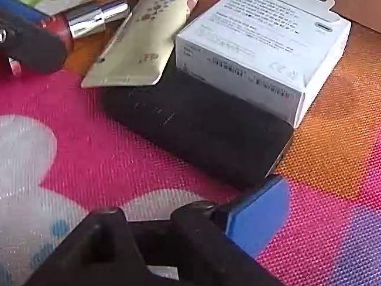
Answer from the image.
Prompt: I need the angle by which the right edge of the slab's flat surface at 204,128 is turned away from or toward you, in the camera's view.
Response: away by 2°

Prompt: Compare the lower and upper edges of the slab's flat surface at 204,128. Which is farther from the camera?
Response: upper

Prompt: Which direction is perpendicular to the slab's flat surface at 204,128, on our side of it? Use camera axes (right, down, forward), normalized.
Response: x=0.00, y=-0.66, z=-0.75

